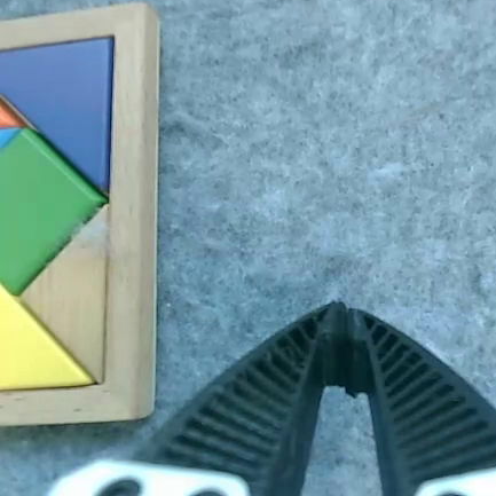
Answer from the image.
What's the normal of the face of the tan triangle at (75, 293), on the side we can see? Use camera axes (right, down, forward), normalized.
(-0.33, -0.14, -0.93)

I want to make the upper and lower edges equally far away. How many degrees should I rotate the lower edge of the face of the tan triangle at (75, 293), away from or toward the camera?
turn it 5 deg away from the camera

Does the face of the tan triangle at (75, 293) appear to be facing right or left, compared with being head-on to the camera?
left

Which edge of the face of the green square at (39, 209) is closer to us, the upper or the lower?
lower

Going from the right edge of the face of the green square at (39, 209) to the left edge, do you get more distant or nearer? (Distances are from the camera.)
more distant

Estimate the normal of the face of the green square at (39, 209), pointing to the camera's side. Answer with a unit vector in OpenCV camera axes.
(-0.32, -0.13, -0.94)

